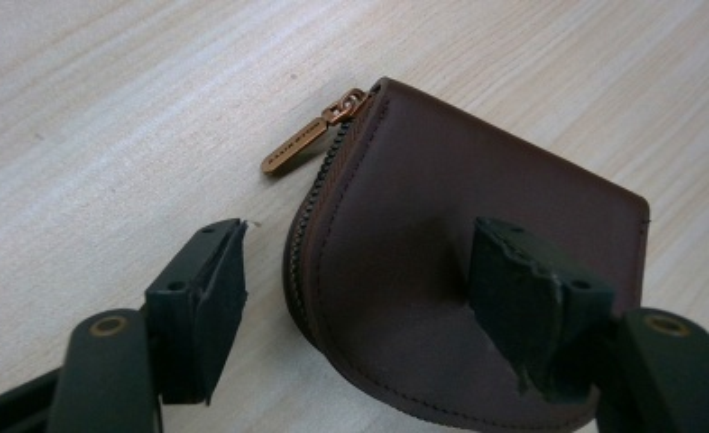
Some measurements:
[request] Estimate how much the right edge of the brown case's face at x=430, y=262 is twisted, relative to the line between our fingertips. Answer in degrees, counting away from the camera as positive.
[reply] 13
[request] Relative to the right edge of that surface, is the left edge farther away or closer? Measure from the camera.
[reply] closer
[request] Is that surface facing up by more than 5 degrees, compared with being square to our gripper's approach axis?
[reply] yes
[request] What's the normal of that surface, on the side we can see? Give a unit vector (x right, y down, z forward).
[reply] [0.29, -0.06, -0.95]
